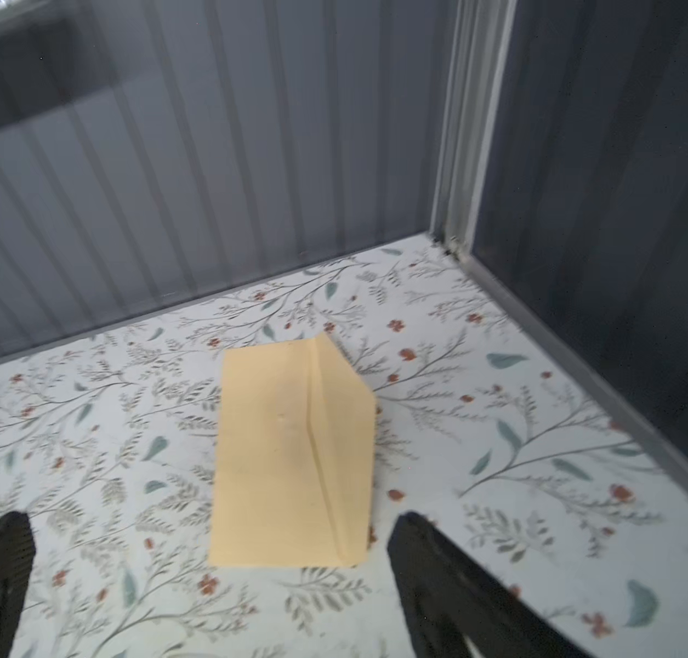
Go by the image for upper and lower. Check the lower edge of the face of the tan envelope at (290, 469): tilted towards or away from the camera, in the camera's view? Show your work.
Normal (right, down, forward): (-0.03, -0.69, -0.72)
Result: Towards the camera
